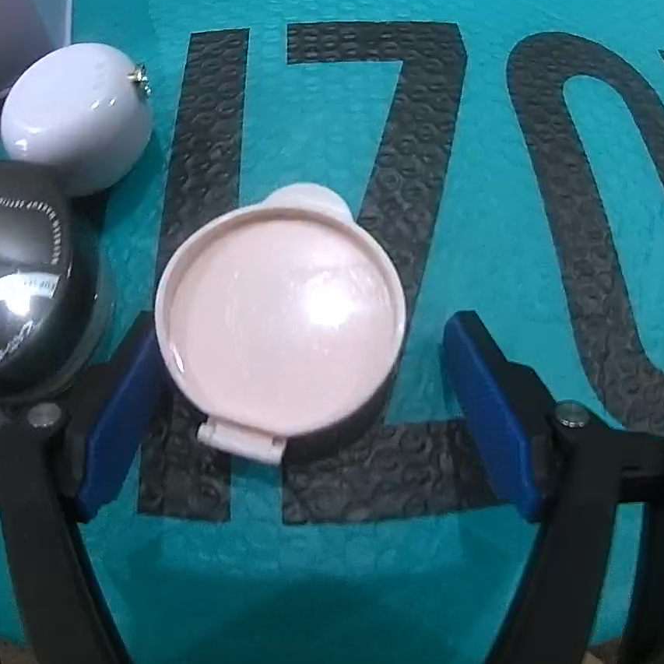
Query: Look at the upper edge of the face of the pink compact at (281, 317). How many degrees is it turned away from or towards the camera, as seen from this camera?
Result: away by 14 deg
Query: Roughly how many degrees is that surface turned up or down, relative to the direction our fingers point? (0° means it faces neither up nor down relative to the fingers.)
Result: up by 44 deg
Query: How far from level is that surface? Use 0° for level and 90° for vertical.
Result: 1 deg
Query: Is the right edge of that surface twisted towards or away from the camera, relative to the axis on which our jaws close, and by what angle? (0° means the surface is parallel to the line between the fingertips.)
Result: towards by 2 deg
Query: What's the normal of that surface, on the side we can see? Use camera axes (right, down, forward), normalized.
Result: (0.03, -0.22, -0.98)
